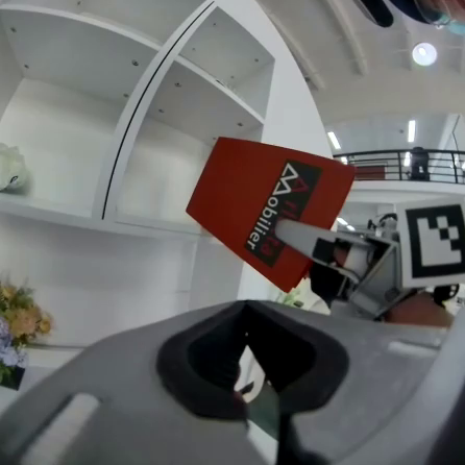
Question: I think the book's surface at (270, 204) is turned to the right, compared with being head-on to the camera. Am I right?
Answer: nope

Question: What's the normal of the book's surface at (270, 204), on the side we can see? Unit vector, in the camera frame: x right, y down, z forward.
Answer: x=-0.60, y=-0.04, z=-0.80

